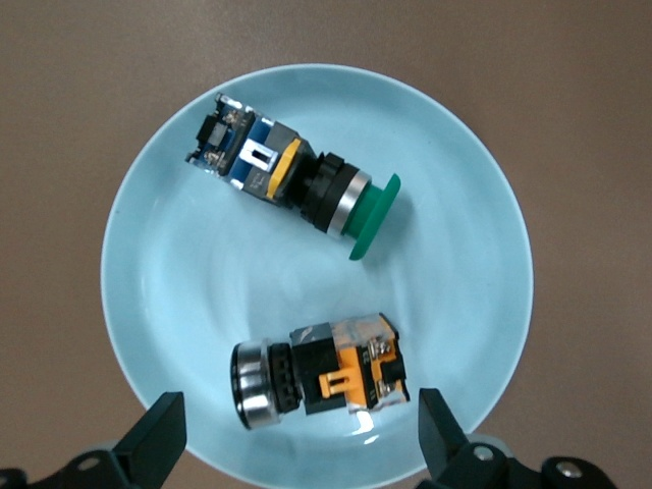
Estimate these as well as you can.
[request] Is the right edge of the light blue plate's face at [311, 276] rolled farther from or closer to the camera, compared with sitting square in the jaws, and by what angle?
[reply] 5 degrees closer
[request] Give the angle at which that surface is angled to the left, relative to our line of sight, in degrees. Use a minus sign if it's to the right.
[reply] 8
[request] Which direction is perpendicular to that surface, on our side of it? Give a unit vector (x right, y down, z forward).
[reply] x=-0.10, y=0.07, z=-0.99
